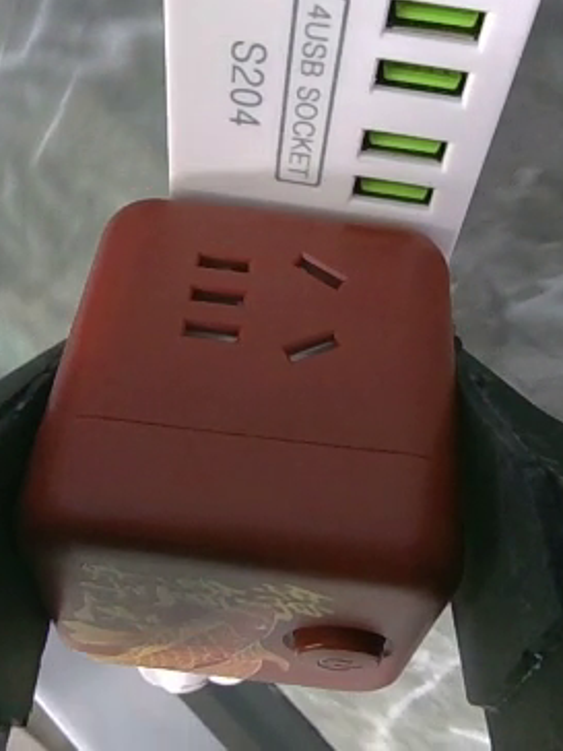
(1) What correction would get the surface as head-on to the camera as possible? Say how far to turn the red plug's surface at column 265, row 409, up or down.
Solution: turn it down by 27 degrees
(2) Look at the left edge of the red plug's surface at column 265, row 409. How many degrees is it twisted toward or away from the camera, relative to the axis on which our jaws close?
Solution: toward the camera by 3 degrees
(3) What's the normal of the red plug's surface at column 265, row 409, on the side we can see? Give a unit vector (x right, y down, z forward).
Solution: [0.05, -0.49, -0.87]
